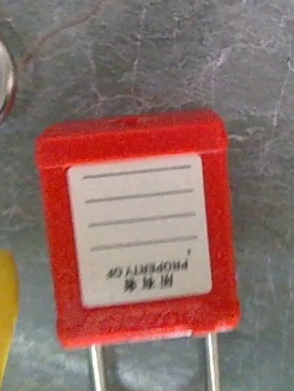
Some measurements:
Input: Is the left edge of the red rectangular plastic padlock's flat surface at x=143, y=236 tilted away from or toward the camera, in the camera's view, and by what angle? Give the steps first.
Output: Normal (right, down, forward): x=-0.01, y=0.29, z=-0.96
Result: Away by 1 deg
